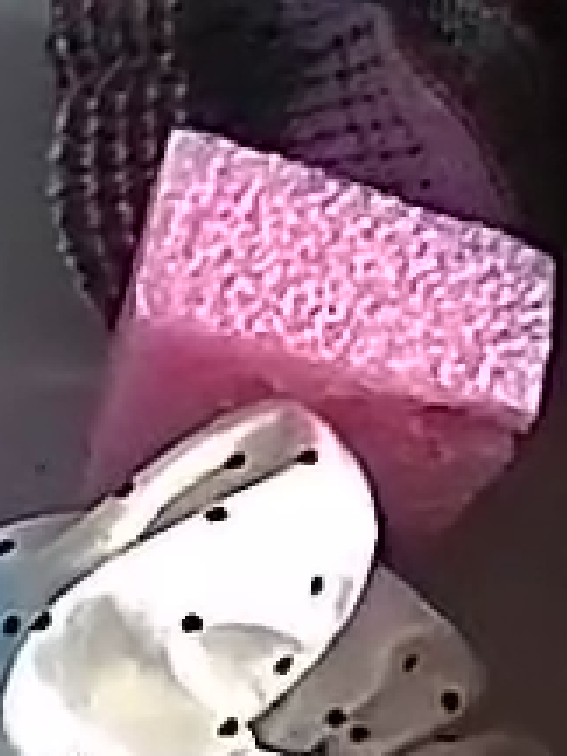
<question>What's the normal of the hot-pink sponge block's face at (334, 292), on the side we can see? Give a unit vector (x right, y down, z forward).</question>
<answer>x=0.23, y=-0.34, z=-0.91</answer>
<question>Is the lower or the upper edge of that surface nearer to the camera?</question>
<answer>Lower.</answer>
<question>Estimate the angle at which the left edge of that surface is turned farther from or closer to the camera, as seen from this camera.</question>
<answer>Closer by 16°.</answer>
